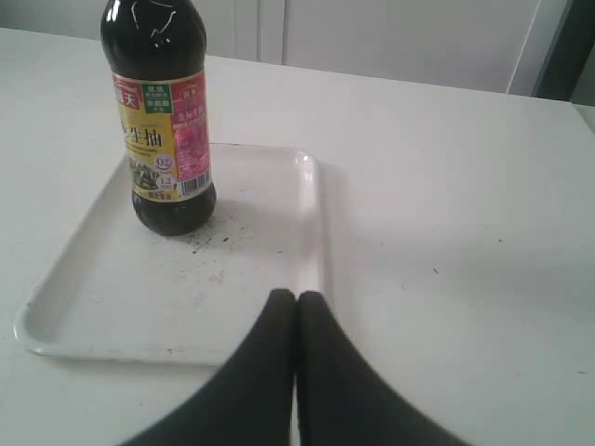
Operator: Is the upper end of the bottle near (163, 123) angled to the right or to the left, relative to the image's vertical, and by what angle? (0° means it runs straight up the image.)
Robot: 8 degrees left
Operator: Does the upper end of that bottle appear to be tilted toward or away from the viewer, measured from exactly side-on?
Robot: toward
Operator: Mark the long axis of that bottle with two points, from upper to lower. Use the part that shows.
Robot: (146, 0) and (178, 234)
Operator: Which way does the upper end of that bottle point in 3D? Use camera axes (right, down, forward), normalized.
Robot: x=0.05, y=-0.78, z=-0.62
